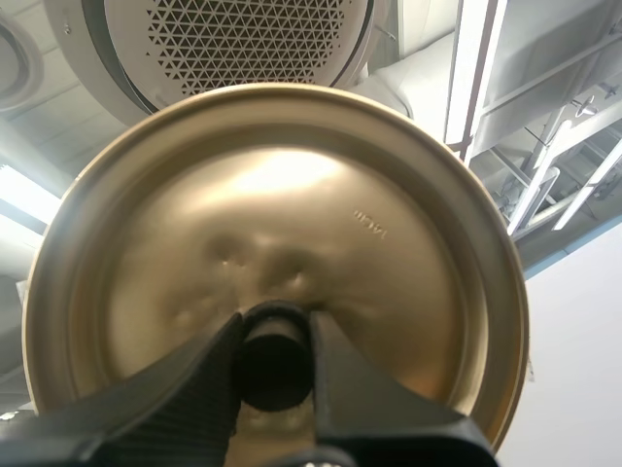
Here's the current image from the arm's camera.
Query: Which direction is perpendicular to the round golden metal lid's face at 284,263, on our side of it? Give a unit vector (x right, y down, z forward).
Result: (-0.02, 0.03, -1.00)
